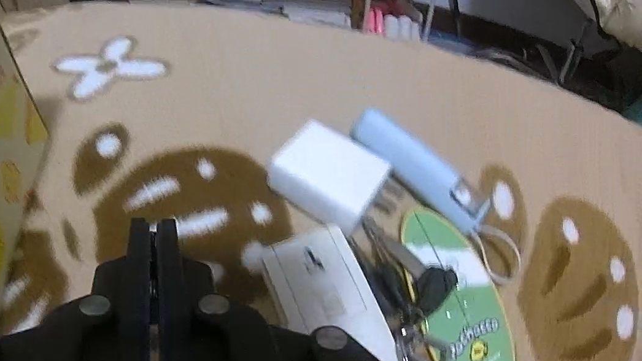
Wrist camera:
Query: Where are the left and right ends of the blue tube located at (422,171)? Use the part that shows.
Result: (359,116) and (480,229)
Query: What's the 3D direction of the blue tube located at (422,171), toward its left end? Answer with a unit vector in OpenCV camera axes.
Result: (-0.68, -0.66, 0.33)
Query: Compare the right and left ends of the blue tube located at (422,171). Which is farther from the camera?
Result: left
